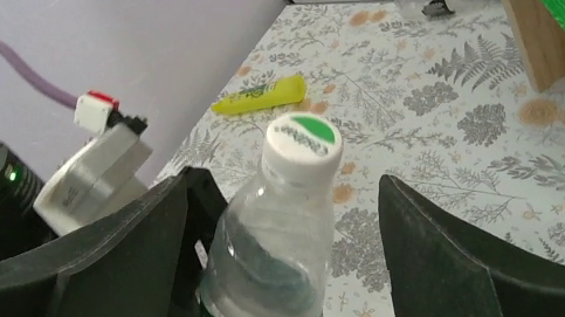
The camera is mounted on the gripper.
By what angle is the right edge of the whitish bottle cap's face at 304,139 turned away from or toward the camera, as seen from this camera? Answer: Away from the camera by 8 degrees
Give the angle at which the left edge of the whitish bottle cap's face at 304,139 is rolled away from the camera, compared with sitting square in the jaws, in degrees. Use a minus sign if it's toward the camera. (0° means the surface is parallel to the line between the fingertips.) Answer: -5
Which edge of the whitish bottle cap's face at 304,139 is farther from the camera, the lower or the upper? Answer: The upper edge
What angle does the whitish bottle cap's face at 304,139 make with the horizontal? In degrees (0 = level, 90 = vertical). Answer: 37 degrees
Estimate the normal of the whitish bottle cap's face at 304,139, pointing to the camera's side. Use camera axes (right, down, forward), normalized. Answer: x=0.07, y=-0.59, z=-0.80
